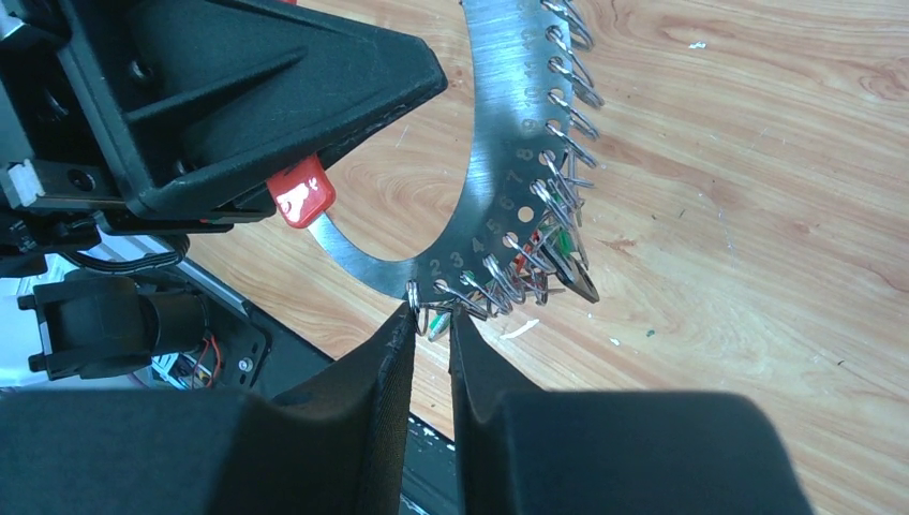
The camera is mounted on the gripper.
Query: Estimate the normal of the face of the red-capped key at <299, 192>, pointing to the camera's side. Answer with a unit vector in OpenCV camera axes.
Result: [-0.12, 0.14, -0.98]
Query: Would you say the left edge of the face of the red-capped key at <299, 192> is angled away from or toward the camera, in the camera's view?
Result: Away
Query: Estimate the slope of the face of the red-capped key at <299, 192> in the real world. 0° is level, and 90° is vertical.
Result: 18 degrees
